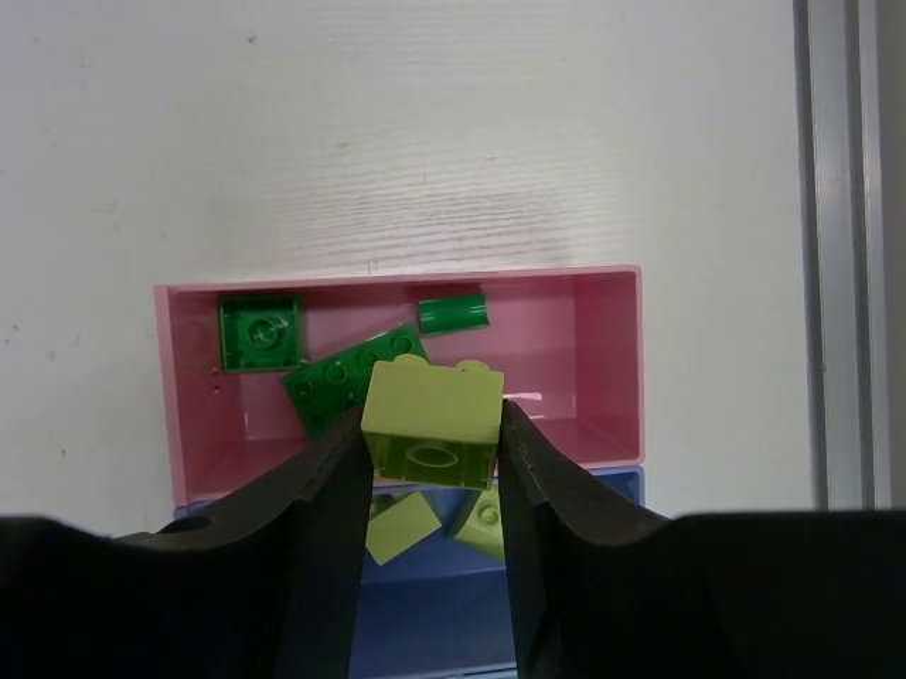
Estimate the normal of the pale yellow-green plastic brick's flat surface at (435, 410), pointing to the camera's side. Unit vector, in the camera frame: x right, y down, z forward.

(0.02, -0.60, -0.80)

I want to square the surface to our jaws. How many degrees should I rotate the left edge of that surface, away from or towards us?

Turn it away from us by 2°

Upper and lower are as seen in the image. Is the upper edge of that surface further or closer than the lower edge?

Further

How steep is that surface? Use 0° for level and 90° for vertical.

41°

